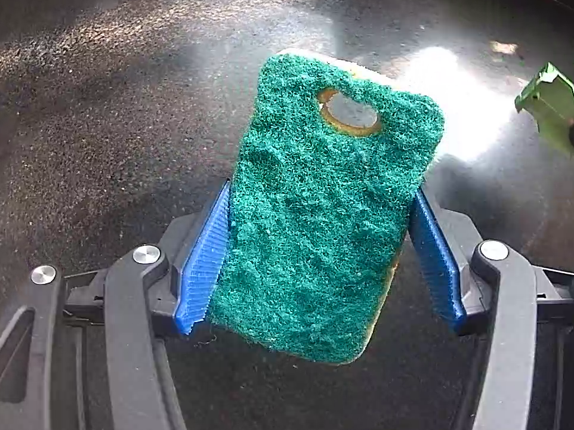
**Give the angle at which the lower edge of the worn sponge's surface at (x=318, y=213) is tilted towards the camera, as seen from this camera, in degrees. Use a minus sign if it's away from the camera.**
-8

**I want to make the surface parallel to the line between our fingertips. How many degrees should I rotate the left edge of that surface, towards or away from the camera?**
turn it towards the camera by 4 degrees

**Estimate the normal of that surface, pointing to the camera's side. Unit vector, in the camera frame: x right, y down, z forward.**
(-0.14, 0.14, -0.98)

